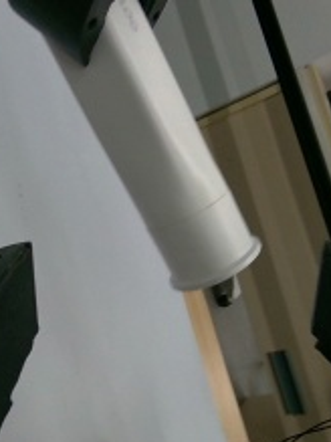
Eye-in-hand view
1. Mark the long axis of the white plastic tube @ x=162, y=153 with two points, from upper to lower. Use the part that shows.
x=93, y=14 and x=224, y=280
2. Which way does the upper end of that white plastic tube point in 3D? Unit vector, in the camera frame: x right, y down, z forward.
[-0.45, -0.88, -0.17]
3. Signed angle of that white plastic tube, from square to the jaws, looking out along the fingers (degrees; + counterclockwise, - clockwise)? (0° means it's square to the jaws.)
28
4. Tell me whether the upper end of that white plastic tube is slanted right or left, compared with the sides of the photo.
left
